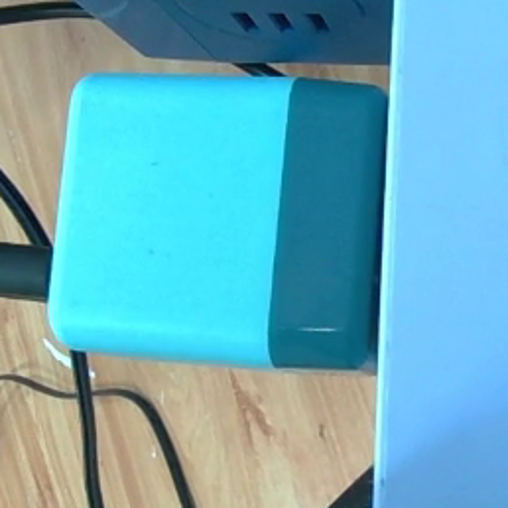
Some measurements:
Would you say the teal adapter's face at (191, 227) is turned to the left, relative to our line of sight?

Yes

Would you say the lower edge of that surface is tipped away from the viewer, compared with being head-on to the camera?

No

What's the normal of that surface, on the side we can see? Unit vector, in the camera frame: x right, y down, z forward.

x=-0.38, y=-0.17, z=-0.91

